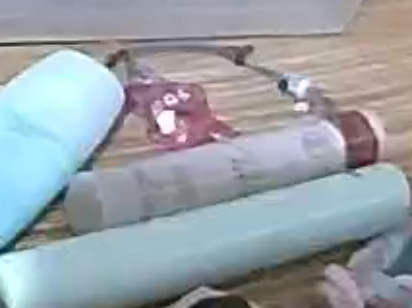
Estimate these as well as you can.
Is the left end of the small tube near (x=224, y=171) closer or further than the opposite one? closer
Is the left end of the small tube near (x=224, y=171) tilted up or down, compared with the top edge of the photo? down
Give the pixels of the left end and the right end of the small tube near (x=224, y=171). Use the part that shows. (x=63, y=207) and (x=383, y=131)
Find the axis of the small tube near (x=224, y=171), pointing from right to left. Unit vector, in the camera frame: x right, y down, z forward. (-0.78, 0.16, -0.60)
